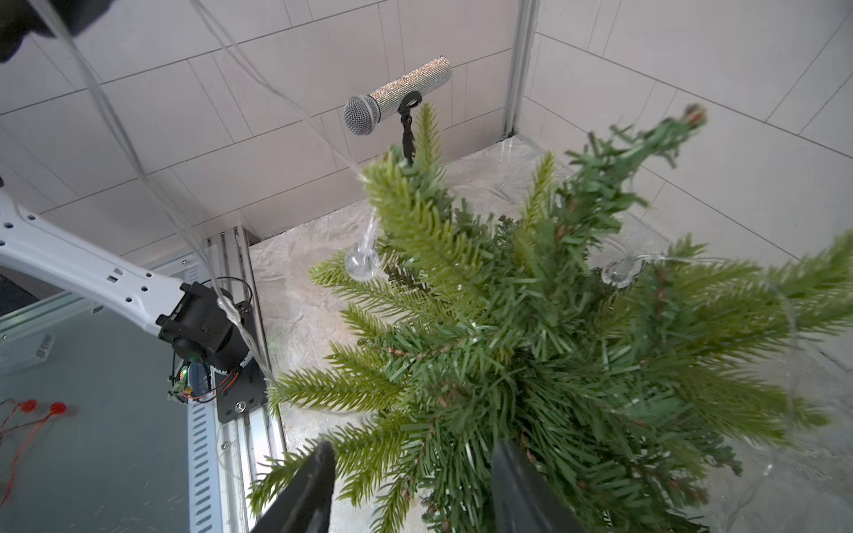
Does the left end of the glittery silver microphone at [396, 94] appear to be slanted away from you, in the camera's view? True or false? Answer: false
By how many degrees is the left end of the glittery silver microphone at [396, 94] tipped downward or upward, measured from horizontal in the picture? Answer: down by 30°
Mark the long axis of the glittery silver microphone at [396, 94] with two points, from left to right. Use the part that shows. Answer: [345, 123] and [450, 62]
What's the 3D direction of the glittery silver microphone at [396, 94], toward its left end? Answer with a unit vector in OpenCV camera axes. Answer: x=-0.65, y=0.60, z=-0.47
